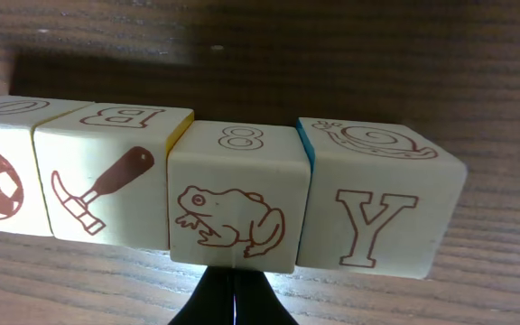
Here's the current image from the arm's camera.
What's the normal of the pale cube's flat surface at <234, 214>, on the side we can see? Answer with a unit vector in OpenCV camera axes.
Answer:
[0.00, 0.39, -0.92]
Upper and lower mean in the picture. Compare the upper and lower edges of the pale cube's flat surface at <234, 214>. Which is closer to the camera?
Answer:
upper
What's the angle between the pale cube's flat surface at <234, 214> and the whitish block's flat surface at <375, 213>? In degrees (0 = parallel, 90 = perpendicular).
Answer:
0°
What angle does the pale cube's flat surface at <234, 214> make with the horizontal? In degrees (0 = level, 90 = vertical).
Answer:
1°
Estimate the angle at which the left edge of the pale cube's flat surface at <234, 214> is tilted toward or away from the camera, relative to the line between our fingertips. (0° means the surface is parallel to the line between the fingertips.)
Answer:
away by 5°
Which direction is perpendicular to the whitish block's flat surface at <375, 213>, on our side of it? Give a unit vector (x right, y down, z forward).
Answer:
[0.00, 0.38, -0.92]
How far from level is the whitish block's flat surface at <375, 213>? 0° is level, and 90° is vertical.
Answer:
1°
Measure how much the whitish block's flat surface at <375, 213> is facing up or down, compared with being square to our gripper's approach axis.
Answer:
up by 2°
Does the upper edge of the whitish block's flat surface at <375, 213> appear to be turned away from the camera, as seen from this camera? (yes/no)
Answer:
no
